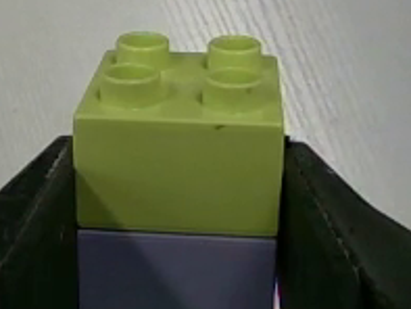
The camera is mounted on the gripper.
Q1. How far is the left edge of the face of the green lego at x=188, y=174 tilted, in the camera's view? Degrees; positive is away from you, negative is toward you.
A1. 3

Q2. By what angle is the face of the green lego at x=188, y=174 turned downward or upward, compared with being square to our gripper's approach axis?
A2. 31 degrees up

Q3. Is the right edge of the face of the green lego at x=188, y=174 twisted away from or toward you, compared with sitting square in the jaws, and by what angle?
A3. 3 degrees toward

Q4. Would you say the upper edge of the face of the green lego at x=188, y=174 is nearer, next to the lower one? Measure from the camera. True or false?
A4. true

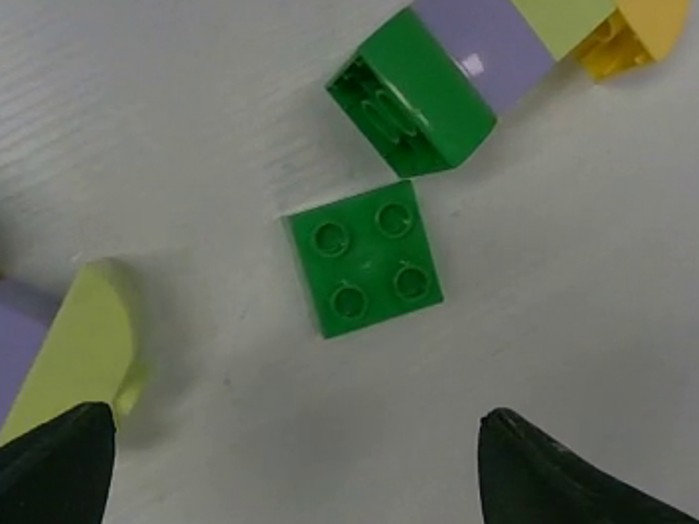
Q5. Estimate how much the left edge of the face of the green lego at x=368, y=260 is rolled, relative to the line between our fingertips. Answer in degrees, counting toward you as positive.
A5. 7

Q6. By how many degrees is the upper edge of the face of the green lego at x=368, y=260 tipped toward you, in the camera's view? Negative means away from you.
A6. 6

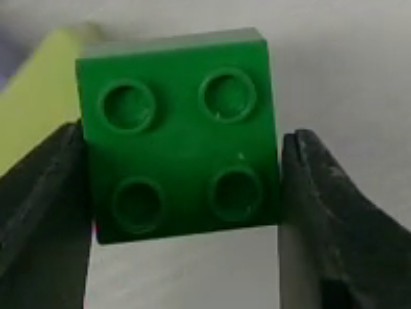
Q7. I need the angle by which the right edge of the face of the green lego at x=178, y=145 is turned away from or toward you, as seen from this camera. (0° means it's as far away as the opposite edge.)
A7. 1 degree away

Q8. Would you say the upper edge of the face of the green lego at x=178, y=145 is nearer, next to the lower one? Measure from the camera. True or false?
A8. true

